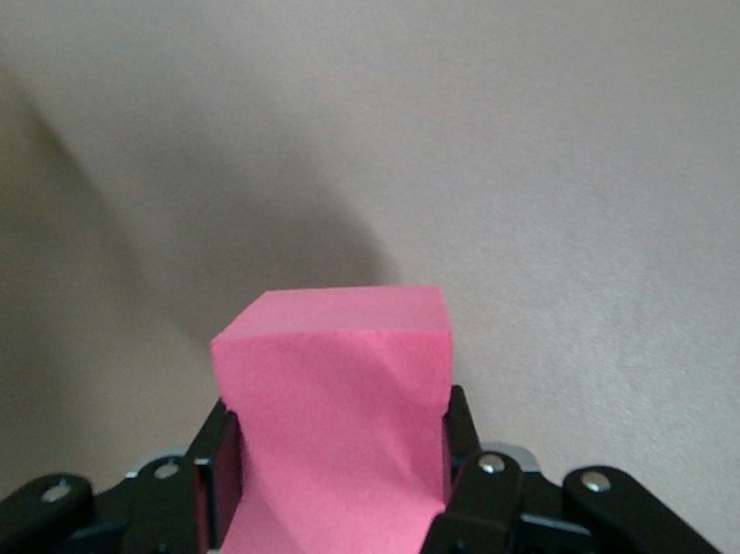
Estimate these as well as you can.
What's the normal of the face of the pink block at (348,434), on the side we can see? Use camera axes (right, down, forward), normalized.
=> x=-0.06, y=0.17, z=-0.98
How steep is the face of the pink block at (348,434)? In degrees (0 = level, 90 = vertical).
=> 4 degrees
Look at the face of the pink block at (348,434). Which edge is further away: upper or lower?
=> lower
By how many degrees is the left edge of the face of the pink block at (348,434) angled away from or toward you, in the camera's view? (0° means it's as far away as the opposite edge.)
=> away by 6 degrees
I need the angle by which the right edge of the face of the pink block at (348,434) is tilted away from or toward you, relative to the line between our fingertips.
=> toward by 3 degrees
